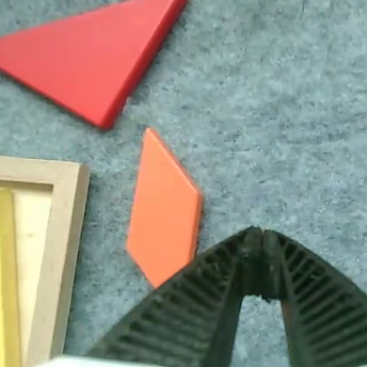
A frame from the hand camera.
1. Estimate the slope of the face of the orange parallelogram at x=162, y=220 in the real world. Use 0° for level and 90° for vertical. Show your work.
Normal (right, down, forward): (-0.35, -0.10, -0.93)
Up: (-0.28, -0.09, -0.95)
Result: 4°
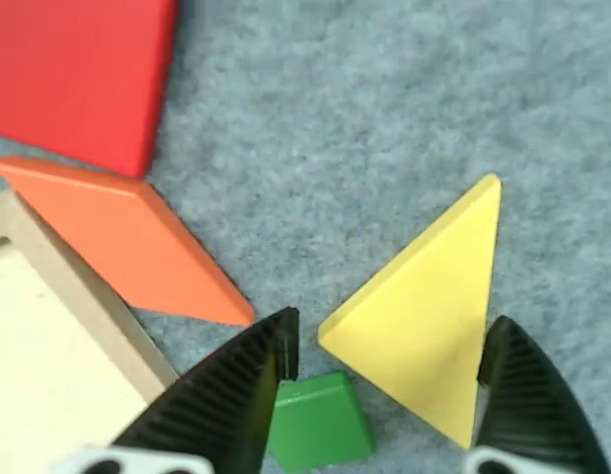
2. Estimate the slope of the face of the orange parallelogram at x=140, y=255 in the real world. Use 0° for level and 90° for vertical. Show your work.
Normal (right, down, forward): (-0.09, 0.51, -0.85)
Up: (-0.06, 0.46, -0.89)
Result: 4°
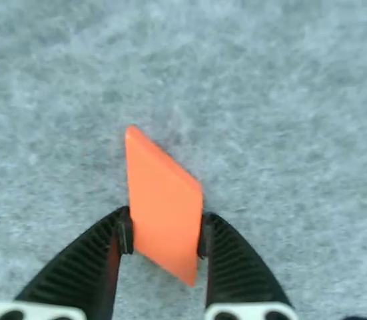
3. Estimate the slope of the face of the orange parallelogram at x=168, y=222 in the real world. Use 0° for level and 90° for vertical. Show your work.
Normal (right, down, forward): (-0.04, 0.42, -0.91)
Up: (0.00, 0.47, -0.88)
Result: 4°
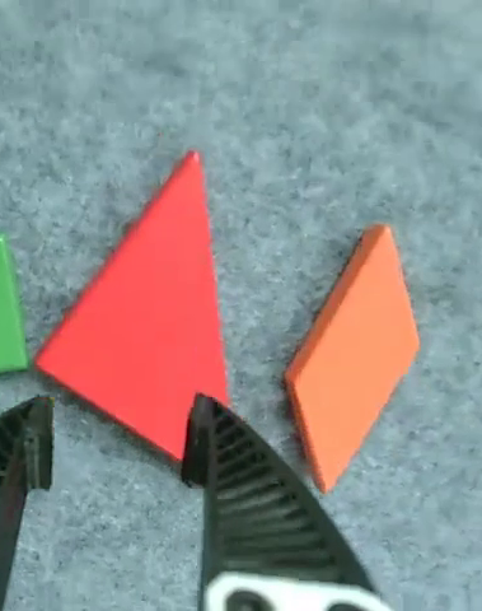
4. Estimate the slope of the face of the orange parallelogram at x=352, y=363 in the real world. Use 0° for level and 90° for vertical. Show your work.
Normal (right, down, forward): (0.36, 0.16, -0.92)
Up: (0.34, 0.18, -0.92)
Result: 1°
